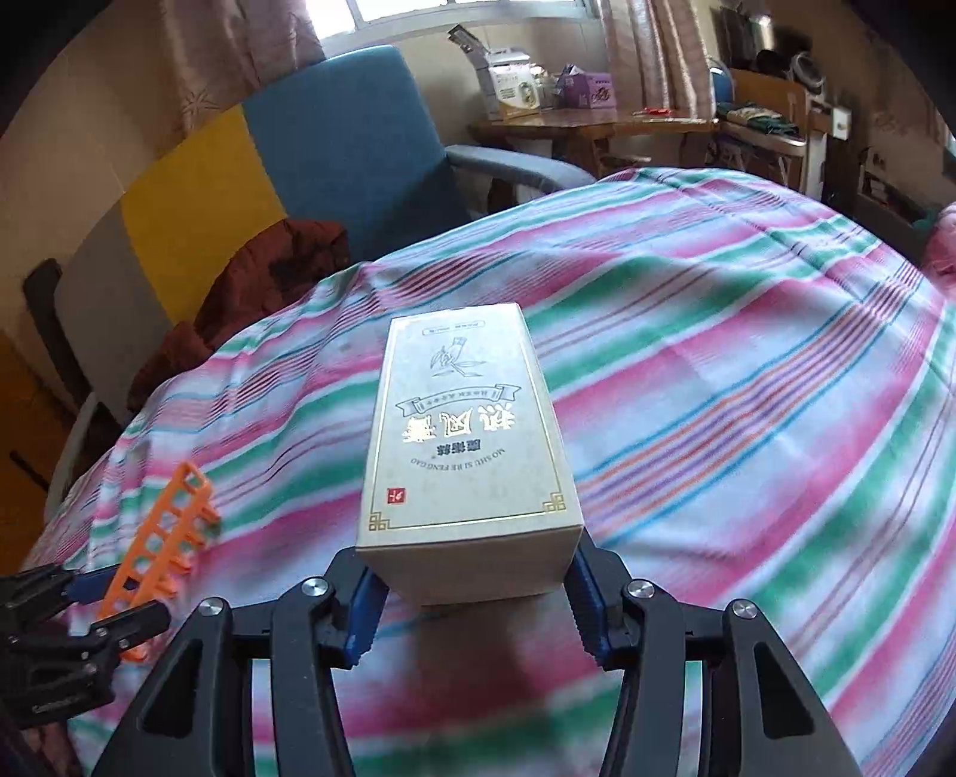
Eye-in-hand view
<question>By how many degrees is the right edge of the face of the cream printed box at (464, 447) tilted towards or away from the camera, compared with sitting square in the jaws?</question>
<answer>Towards the camera by 7°.</answer>
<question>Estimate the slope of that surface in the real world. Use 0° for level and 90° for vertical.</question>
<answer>7°.</answer>
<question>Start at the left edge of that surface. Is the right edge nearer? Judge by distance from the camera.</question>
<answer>Yes.</answer>
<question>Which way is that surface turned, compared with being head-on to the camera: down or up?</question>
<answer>Up.</answer>
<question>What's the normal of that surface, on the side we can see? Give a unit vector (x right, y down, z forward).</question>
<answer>(-0.11, -0.70, -0.70)</answer>
